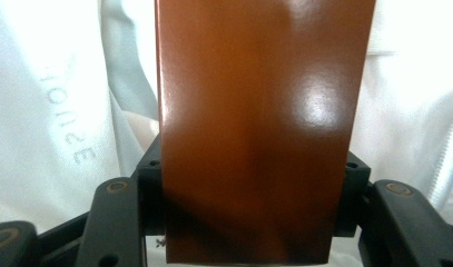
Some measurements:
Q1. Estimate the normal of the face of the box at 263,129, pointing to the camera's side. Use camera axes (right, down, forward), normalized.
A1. x=0.01, y=0.25, z=-0.97

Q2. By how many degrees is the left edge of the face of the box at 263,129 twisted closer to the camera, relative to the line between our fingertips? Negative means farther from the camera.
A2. -2

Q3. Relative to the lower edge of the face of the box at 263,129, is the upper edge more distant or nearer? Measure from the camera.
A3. Nearer.

